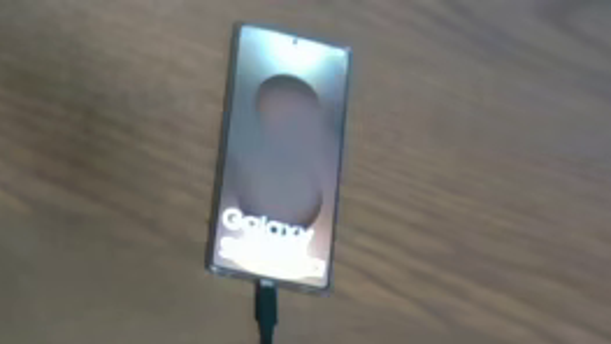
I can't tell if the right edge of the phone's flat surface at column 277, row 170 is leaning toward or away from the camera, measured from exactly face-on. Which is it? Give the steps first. Normal (right, down, forward): (0.44, -0.39, -0.81)
Result: away
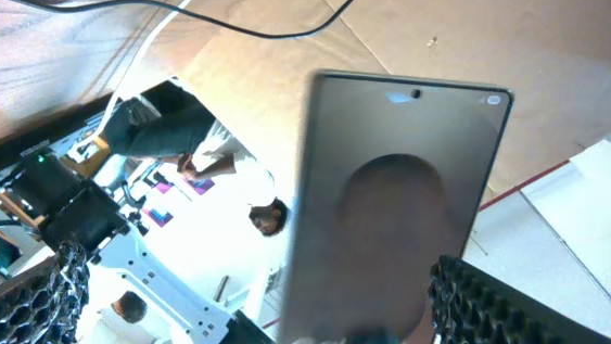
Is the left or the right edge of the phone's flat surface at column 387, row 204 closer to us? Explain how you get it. Normal (right, down, forward): (0.16, 0.41, -0.90)
Result: left
